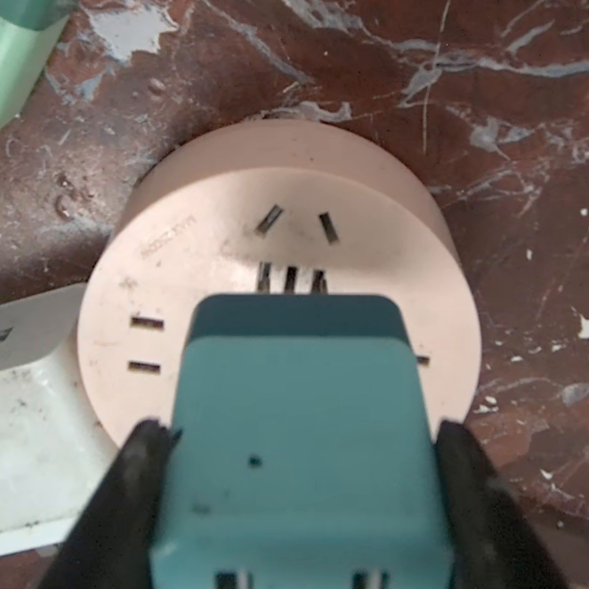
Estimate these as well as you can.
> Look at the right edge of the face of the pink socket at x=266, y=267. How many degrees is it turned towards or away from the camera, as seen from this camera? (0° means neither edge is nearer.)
4° towards the camera
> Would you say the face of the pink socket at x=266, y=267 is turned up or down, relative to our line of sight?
Down
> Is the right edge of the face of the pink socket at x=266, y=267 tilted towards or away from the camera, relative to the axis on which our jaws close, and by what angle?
2° towards the camera
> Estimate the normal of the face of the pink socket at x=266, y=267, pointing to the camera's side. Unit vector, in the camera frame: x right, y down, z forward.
(-0.02, 0.57, -0.82)
